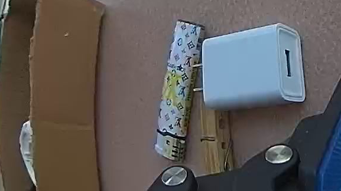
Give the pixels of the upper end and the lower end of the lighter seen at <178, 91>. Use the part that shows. <190, 22> and <171, 160>
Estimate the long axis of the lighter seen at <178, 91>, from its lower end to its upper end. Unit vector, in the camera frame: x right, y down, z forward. x=0.18, y=-0.98, z=-0.12
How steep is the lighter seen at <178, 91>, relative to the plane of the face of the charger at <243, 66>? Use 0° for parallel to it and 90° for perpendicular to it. 1°.
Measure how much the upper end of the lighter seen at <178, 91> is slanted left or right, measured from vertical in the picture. 8° right.
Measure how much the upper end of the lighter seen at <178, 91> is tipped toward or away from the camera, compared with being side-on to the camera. 6° toward the camera.
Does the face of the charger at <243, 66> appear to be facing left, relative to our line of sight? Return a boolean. True
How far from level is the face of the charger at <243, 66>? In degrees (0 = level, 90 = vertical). 2°.
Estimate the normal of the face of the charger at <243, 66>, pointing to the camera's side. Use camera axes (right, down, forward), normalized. x=-0.75, y=-0.07, z=-0.66
